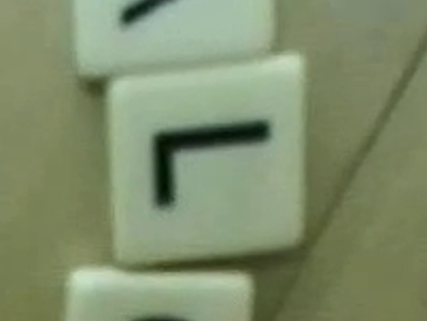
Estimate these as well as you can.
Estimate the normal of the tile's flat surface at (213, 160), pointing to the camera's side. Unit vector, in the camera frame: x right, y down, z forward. (0.23, 0.21, -0.95)
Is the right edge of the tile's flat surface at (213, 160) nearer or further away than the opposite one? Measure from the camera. Further away
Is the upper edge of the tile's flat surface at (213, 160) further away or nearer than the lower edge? Nearer
